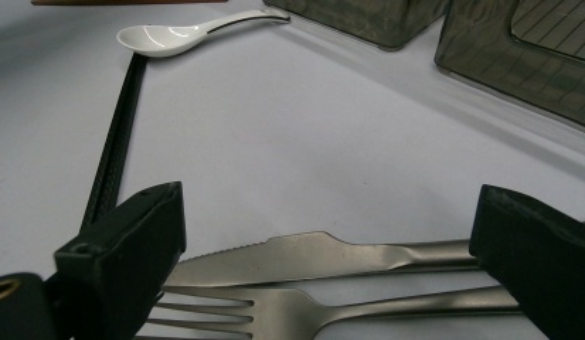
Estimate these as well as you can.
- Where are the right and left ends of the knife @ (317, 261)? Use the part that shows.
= (474, 251) and (167, 269)
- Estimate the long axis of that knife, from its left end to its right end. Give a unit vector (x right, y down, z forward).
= [0.99, -0.09, -0.13]
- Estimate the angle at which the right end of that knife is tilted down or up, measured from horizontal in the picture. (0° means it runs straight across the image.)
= up by 3 deg
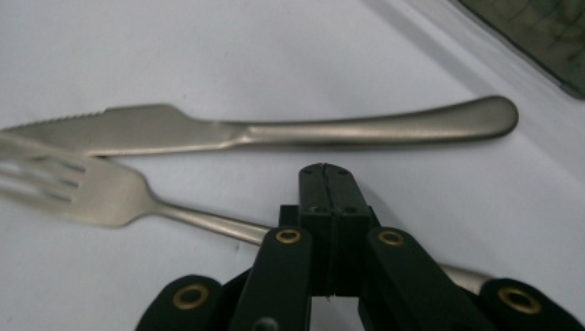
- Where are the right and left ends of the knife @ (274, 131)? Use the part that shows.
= (517, 129) and (6, 135)
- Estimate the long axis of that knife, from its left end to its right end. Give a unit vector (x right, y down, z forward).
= [1.00, -0.01, -0.01]
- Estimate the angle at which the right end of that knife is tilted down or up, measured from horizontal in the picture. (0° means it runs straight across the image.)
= up by 1 deg
